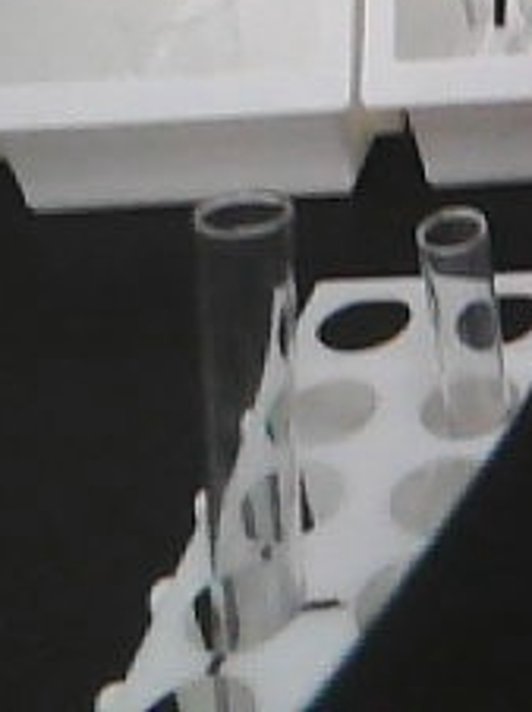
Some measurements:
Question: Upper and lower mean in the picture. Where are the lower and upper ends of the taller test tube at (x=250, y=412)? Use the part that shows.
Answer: (x=257, y=647) and (x=243, y=194)

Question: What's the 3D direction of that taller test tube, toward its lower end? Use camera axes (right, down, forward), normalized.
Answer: [0.06, 0.81, 0.59]

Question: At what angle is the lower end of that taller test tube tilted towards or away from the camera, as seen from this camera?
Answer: 38 deg away from the camera.

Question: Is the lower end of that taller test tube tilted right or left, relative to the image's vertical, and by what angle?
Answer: 2 deg right.

